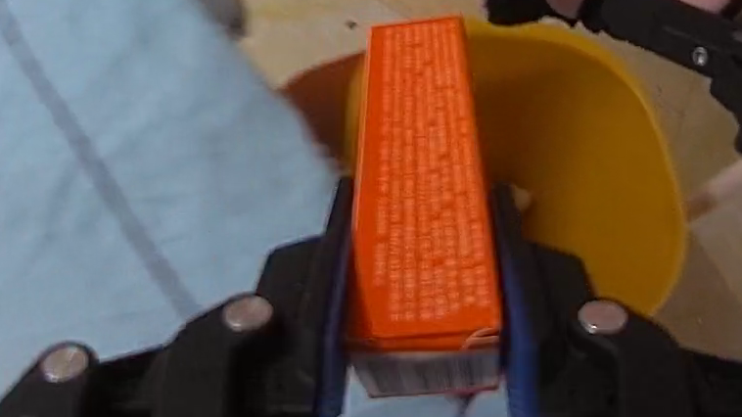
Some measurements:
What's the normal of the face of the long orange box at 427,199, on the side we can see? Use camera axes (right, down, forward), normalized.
x=-0.13, y=-0.62, z=-0.78
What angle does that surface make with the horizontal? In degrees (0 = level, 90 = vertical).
22 deg.
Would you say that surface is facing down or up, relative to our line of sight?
Up.
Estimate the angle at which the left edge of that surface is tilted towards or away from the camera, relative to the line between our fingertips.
5 deg away from the camera.
